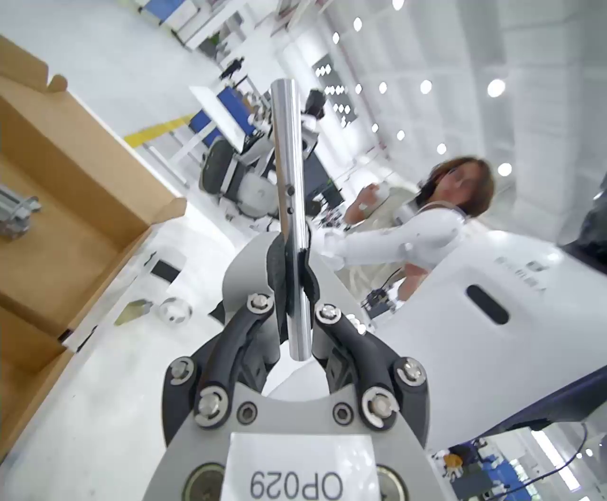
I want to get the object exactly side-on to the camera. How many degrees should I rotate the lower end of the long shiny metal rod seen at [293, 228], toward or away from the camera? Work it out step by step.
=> Ends: lower [302, 360]; upper [283, 79]
Axis, upper to lower (right, down, forward): x=0.06, y=0.98, z=0.19
Result: Turn it toward the camera by 7°.
